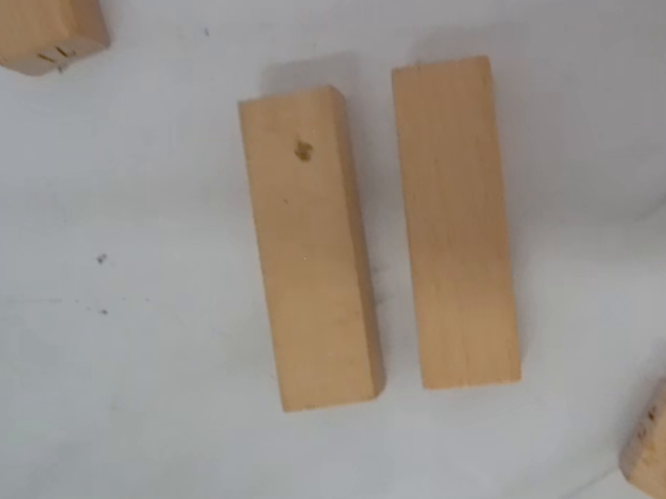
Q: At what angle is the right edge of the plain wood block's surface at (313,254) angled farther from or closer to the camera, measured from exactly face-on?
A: closer by 16 degrees
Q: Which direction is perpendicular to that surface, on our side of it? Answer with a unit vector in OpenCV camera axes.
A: (-0.26, 0.01, -0.97)
